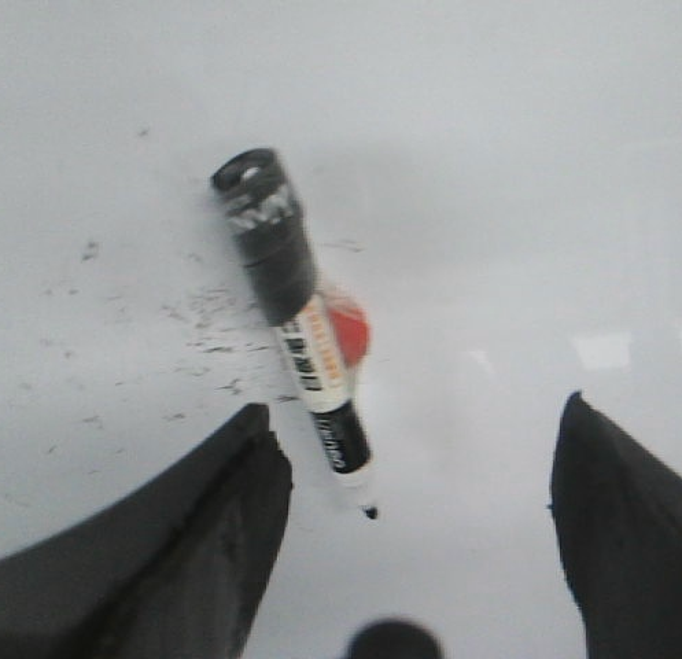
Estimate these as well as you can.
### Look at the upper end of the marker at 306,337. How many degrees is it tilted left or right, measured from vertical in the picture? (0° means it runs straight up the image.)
left by 20 degrees

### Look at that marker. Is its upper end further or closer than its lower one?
closer

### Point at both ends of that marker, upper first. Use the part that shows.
239,154 and 372,519

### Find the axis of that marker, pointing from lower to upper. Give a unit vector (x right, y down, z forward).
(-0.26, -0.80, -0.54)

